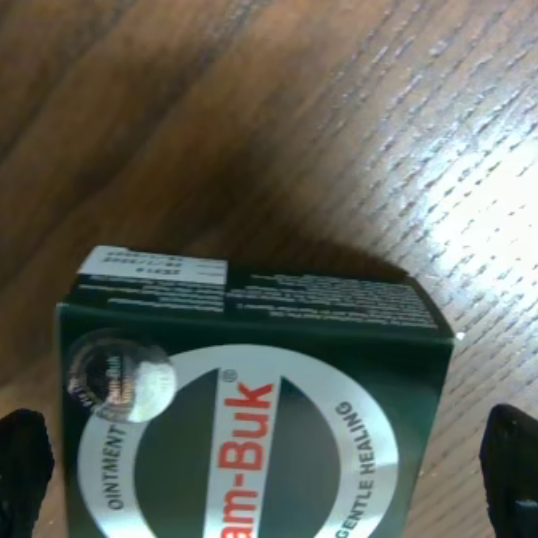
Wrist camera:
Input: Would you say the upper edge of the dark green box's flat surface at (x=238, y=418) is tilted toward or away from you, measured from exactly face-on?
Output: toward
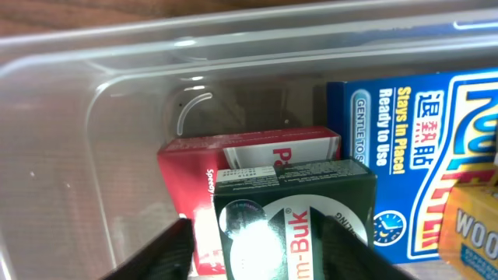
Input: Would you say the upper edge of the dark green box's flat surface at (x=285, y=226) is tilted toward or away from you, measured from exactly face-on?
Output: toward
